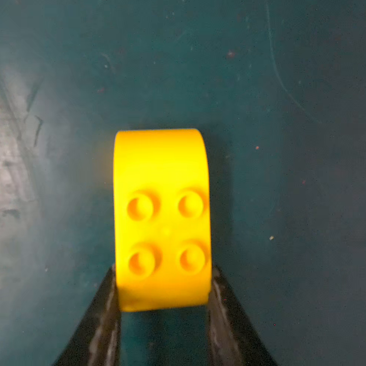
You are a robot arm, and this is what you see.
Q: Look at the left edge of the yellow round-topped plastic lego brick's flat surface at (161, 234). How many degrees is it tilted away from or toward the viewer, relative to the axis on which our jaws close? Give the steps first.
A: Normal (right, down, forward): (0.19, 0.09, -0.98)
Line between the fingertips: (0.99, 0.00, 0.10)
Result: 5° toward
